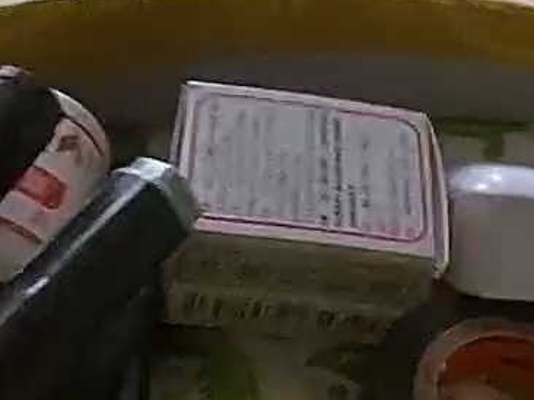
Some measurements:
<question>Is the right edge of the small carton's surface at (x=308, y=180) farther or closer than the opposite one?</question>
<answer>farther</answer>
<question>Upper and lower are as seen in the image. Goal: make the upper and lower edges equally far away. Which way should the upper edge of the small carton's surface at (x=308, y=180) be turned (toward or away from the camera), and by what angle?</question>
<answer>turn it toward the camera by 37 degrees</answer>
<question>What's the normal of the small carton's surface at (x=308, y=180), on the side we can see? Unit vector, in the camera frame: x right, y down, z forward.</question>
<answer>[0.15, -0.58, -0.80]</answer>
